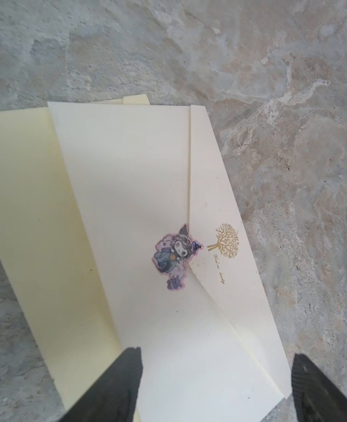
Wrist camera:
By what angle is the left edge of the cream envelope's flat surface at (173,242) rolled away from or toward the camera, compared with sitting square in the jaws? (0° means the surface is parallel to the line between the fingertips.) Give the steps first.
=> Normal (right, down, forward): [0.29, -0.24, -0.93]
Line between the fingertips: [0.99, -0.01, -0.17]
Result: toward by 26 degrees
